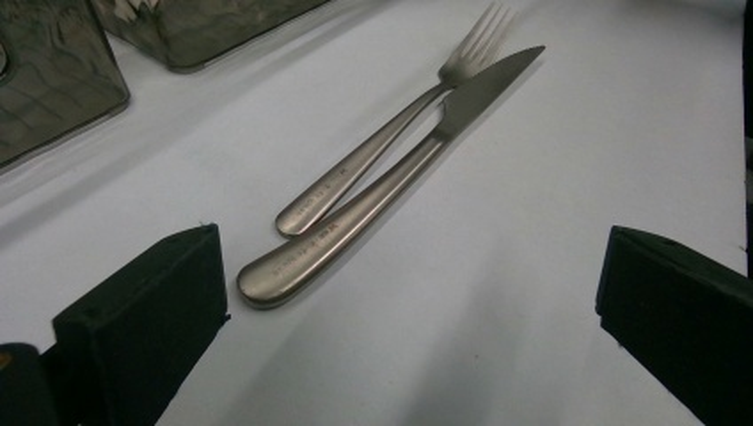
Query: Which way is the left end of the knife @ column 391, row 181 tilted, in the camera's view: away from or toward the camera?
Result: toward
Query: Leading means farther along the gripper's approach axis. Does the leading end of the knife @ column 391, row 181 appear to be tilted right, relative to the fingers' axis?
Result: yes
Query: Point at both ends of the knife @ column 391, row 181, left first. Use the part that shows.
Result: column 256, row 311 and column 537, row 40
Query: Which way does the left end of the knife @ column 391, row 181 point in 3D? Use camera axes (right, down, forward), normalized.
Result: (-0.60, 0.60, -0.53)
